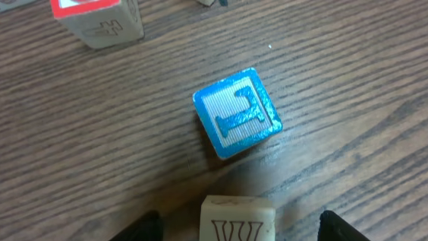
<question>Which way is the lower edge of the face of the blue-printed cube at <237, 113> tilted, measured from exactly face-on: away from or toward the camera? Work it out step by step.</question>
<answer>Normal (right, down, forward): (-0.07, -0.17, -0.98)
Result: toward the camera</answer>
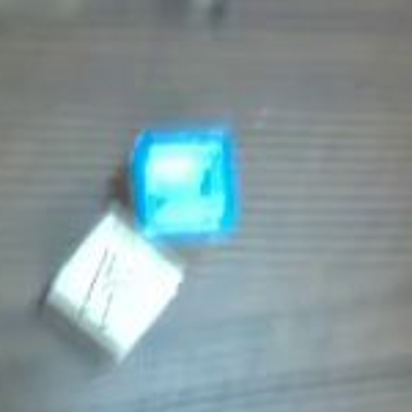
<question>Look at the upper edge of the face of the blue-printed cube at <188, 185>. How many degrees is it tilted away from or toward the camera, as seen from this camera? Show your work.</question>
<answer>Normal (right, down, forward): (0.18, -0.23, -0.96)
Result: away from the camera by 14 degrees</answer>
